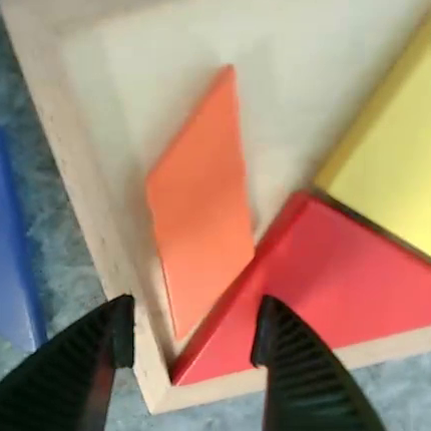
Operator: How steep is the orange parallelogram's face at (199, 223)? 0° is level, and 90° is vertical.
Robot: 3°
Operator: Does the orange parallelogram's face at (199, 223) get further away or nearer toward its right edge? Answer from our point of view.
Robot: Further away
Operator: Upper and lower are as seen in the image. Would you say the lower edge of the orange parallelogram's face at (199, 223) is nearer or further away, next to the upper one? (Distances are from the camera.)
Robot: Further away
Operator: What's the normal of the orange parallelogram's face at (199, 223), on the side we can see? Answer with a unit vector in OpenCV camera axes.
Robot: x=0.17, y=0.30, z=-0.94
